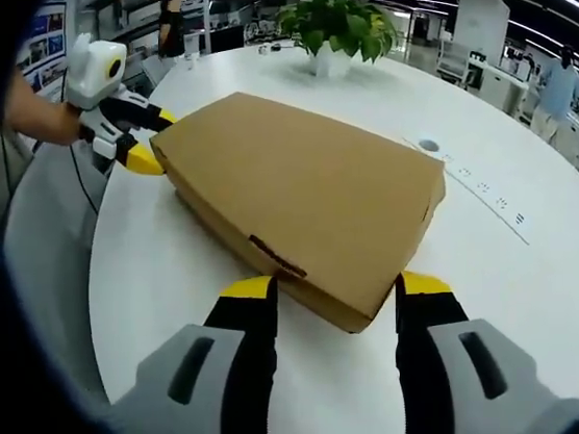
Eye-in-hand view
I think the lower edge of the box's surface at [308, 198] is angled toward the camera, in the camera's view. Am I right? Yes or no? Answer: Yes.
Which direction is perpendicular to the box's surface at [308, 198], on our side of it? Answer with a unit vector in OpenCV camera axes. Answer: (-0.11, -0.61, -0.78)
